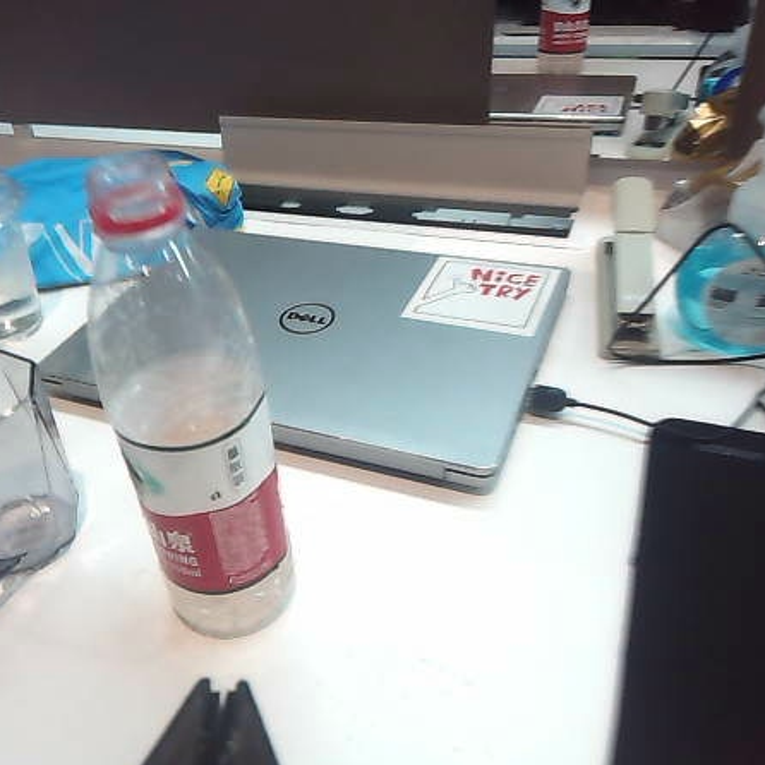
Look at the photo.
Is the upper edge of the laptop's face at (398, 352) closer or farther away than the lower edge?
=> farther away
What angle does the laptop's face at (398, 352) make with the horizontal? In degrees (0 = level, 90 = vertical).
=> 0°
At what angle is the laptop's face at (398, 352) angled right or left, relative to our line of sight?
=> left by 4°
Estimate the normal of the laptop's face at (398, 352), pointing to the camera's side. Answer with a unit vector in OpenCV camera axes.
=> (-0.05, -0.79, -0.61)
